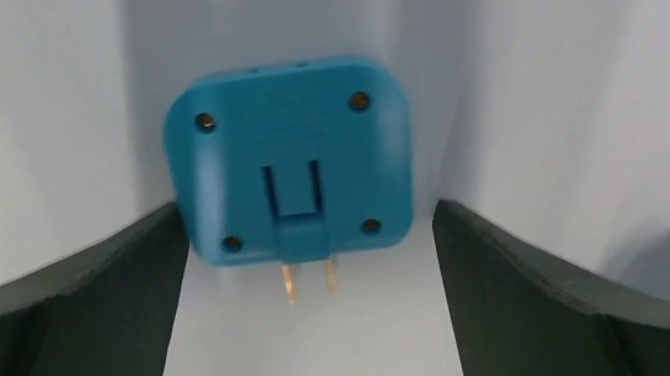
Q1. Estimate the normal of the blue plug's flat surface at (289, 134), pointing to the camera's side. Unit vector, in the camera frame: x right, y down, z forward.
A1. (0.04, 0.32, -0.95)

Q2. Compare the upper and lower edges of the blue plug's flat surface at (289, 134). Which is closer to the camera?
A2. Upper.

